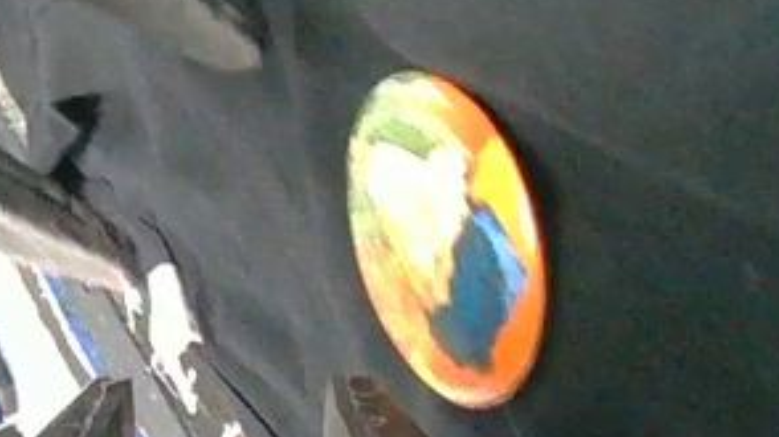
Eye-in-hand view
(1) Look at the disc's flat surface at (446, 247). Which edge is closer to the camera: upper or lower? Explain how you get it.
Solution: Normal (right, down, forward): x=-0.85, y=0.26, z=-0.46
Result: the upper edge
